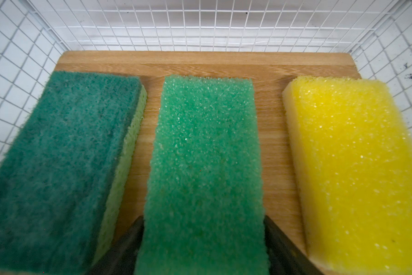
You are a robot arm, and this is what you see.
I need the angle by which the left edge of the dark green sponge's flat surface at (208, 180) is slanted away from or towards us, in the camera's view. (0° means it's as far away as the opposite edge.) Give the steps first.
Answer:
Normal (right, down, forward): x=0.03, y=-0.39, z=-0.92
Result: 3 deg towards us
